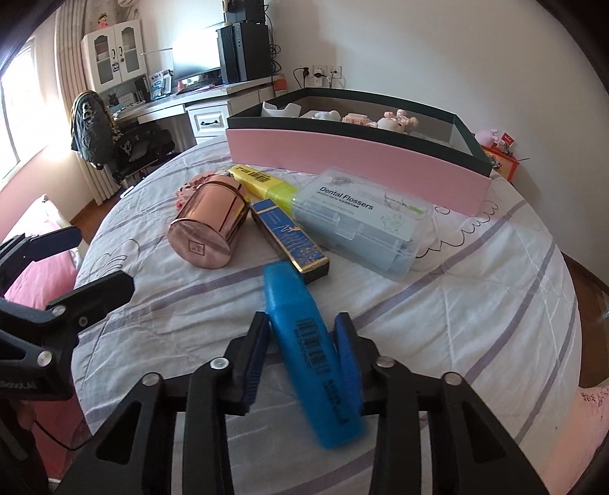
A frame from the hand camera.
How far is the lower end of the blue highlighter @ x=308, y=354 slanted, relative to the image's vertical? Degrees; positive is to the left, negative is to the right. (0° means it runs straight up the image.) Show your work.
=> Ends: lower x=343, y=443; upper x=276, y=262
Result: -20
